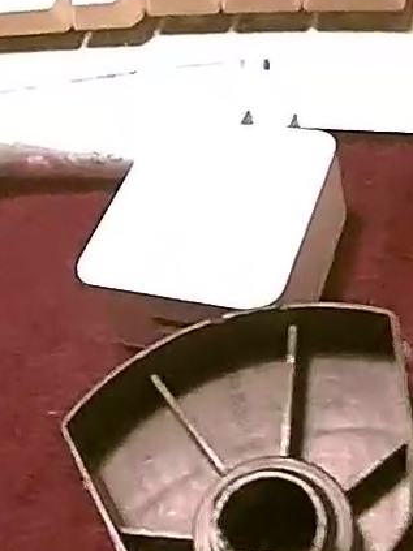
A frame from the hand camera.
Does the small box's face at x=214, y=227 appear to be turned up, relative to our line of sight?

Yes.

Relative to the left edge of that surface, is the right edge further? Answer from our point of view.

No.

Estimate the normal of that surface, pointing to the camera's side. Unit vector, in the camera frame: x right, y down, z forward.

[-0.25, -0.60, -0.76]

